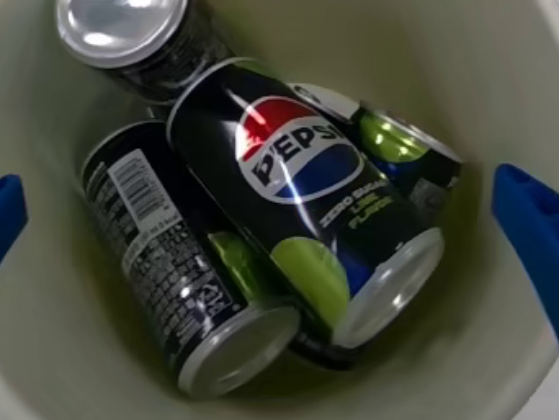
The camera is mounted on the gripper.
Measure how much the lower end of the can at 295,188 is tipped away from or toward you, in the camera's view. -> toward me by 23°
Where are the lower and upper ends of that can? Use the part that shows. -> 401,309 and 199,78
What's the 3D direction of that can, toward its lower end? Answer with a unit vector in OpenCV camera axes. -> x=0.61, y=0.70, z=-0.36
